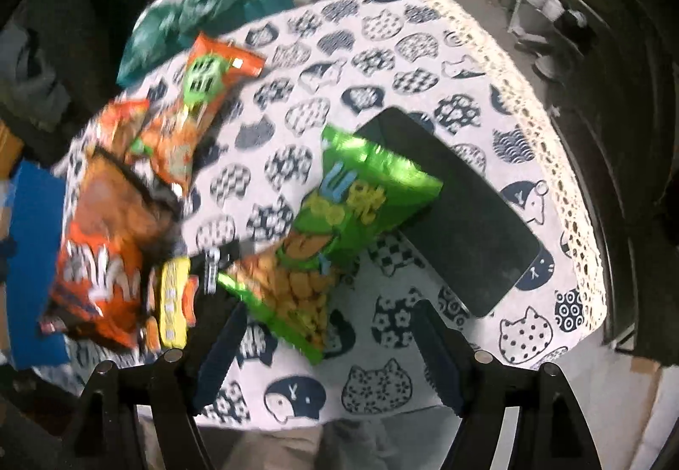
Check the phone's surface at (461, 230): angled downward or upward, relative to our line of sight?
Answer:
Up.
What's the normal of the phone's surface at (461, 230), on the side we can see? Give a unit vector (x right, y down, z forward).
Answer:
(-0.17, -0.24, -0.96)
